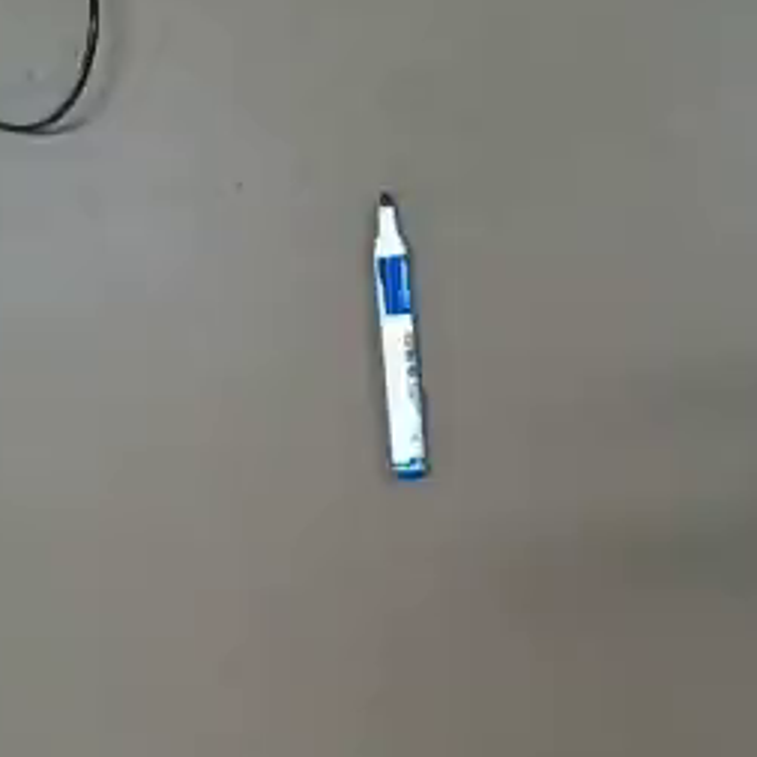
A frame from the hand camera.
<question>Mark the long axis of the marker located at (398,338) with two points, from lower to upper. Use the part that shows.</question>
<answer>(411,478) and (385,195)</answer>
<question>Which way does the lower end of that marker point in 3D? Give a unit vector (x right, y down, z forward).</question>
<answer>[0.09, 0.99, 0.05]</answer>
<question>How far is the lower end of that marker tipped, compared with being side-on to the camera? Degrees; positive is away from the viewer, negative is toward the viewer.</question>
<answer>1</answer>
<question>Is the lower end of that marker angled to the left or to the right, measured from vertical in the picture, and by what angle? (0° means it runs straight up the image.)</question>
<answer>5 degrees to the right</answer>
